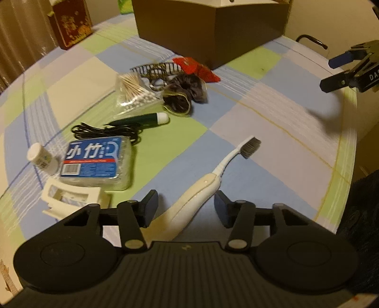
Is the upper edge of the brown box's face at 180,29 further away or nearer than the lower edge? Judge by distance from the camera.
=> nearer
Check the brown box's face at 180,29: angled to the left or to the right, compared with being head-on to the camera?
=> left
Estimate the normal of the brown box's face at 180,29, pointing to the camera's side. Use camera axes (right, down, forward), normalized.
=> (-0.71, 0.63, -0.30)
